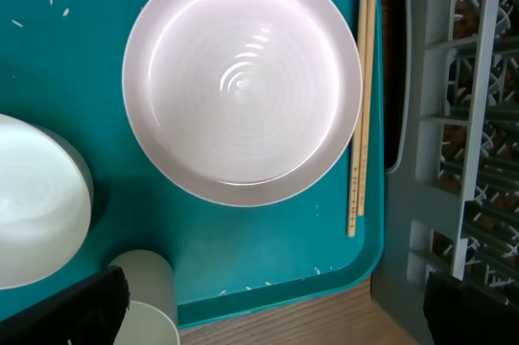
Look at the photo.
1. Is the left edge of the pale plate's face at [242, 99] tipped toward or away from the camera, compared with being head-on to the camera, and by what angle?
8 degrees toward
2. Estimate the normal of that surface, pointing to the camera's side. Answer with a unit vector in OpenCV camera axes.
(0.19, 0.24, -0.95)
